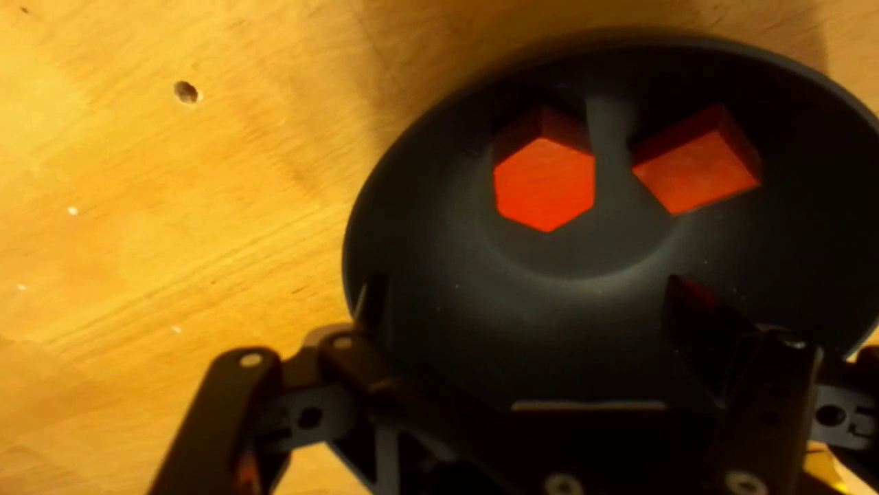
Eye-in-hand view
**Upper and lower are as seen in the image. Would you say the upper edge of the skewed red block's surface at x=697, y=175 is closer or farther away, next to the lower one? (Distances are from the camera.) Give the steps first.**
Normal (right, down, forward): [-0.32, 0.71, -0.62]
Result: closer

